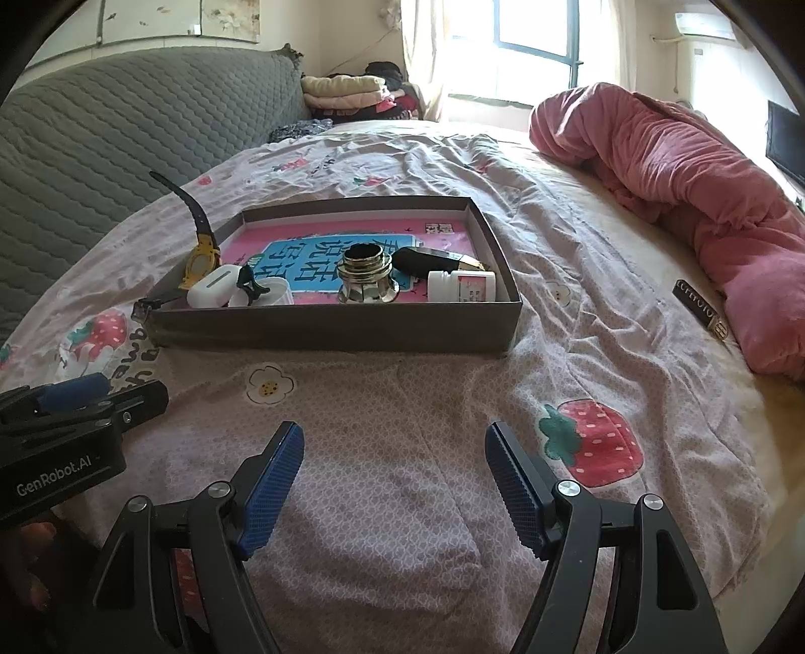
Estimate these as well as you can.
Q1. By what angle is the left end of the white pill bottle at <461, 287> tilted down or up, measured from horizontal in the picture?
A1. 0°

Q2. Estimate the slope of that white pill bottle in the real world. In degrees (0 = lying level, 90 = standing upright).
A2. 7°

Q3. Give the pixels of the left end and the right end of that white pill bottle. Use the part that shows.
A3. <427, 287> and <496, 287>

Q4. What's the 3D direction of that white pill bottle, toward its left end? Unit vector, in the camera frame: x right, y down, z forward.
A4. [-0.98, 0.00, 0.22]

